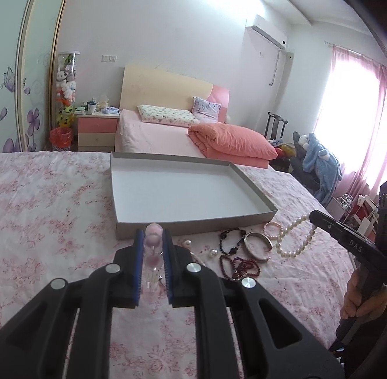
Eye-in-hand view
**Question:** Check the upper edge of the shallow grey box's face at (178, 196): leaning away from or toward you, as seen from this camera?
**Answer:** Away from me.

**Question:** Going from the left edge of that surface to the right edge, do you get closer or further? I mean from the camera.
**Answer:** Further.

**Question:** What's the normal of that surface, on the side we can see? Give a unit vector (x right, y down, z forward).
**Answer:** [0.31, -0.78, -0.55]

